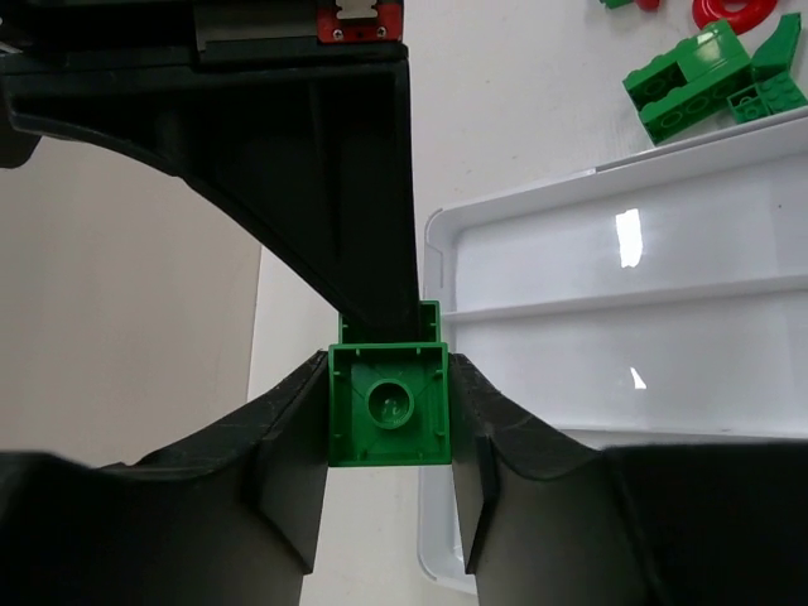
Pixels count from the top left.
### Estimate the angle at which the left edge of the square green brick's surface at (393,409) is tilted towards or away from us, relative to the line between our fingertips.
towards by 4°

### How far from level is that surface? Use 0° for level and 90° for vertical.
44°

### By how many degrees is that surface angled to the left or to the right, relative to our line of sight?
right by 2°

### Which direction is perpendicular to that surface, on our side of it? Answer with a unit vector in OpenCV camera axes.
(0.06, -0.12, -0.99)

